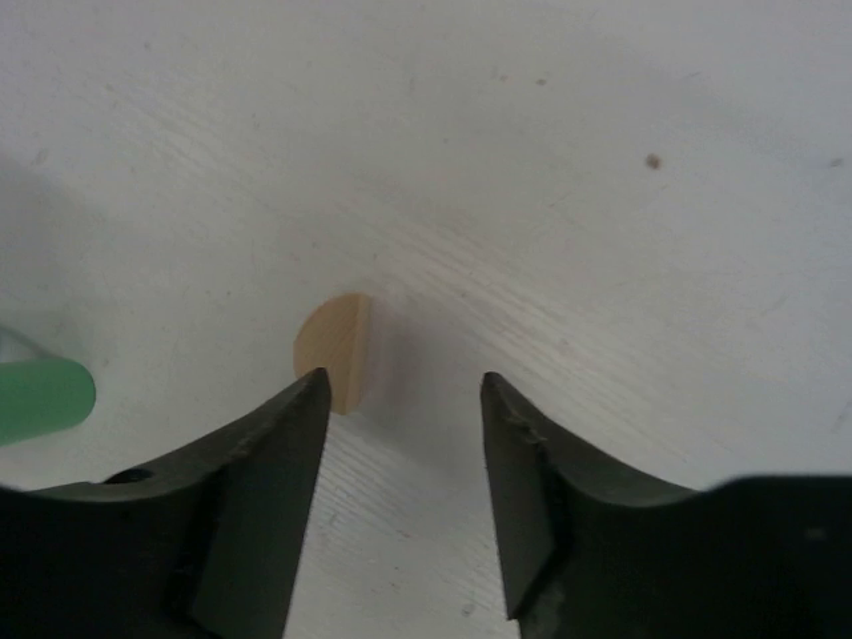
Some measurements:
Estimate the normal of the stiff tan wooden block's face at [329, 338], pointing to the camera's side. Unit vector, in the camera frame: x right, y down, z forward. [-0.05, 0.02, -1.00]
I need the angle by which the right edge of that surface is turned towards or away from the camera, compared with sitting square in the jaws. 3 degrees towards
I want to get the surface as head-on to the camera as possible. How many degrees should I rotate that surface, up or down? Turn it 3 degrees up
